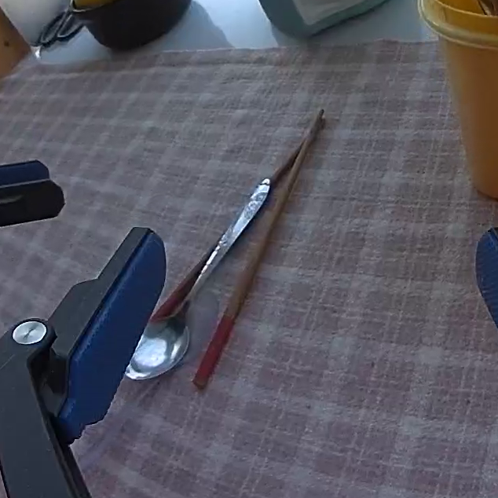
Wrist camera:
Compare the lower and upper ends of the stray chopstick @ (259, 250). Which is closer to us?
Lower
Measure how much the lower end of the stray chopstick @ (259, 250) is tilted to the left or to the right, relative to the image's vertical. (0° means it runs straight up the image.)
Left by 24°
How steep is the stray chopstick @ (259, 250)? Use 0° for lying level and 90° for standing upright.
0°
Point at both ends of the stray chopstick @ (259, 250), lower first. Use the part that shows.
(198, 388) and (322, 110)
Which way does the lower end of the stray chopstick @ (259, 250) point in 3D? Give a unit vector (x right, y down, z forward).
[-0.39, 0.85, -0.35]
